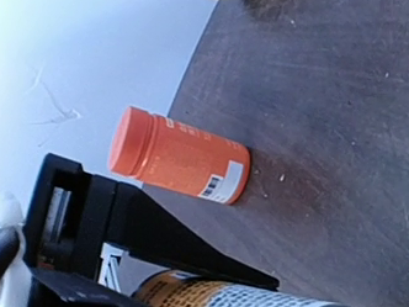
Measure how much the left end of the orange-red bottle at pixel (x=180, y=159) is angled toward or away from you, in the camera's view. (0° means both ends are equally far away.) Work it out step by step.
Ends: left (x=114, y=137); right (x=247, y=181)
Axis, right to left (right, down, forward): (-0.89, -0.30, -0.34)
Result: 17 degrees toward
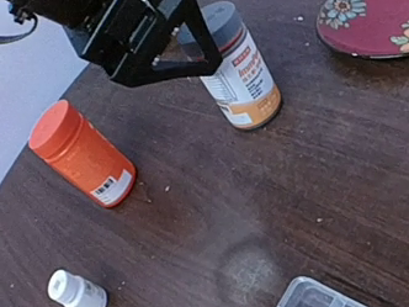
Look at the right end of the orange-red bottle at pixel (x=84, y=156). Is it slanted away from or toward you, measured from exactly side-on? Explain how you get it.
Ends: right (x=128, y=195); left (x=41, y=116)
Axis, left to right (right, down, forward): (0.52, 0.59, 0.62)
Result: Away
